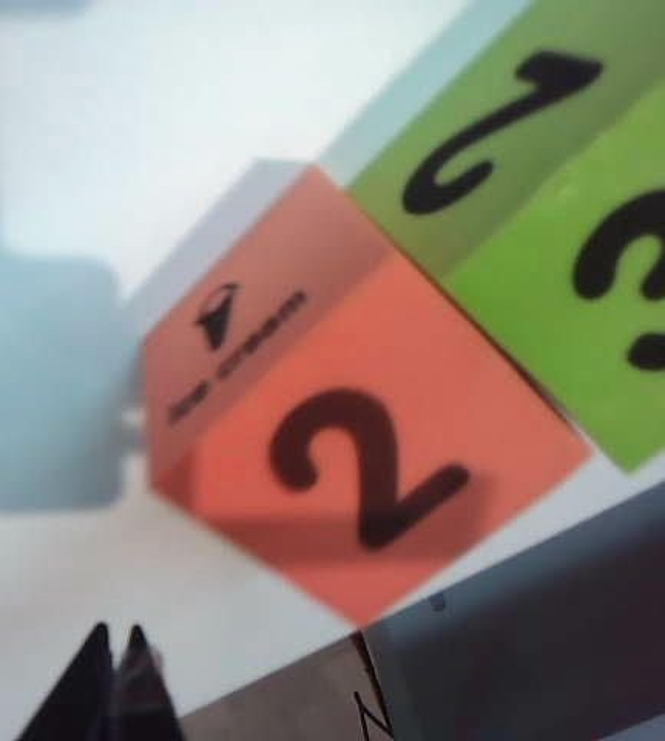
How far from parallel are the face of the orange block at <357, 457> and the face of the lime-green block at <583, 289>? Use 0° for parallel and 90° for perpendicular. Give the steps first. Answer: Normal (right, down, forward): x=0.24, y=0.47, z=-0.85
Other normal: x=0.26, y=0.44, z=-0.86
Result: 2°
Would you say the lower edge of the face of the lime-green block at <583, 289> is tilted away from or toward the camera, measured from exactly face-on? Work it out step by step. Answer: Normal (right, down, forward): x=0.26, y=0.44, z=-0.86
Result: away from the camera
